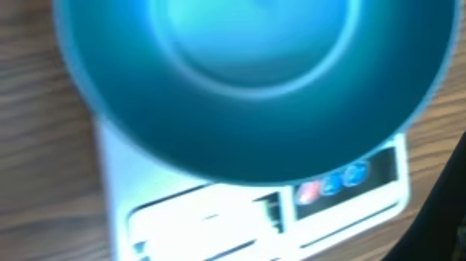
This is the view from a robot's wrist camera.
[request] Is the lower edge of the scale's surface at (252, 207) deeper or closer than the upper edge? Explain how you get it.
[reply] Normal (right, down, forward): x=0.26, y=0.24, z=-0.94
Result: Deeper
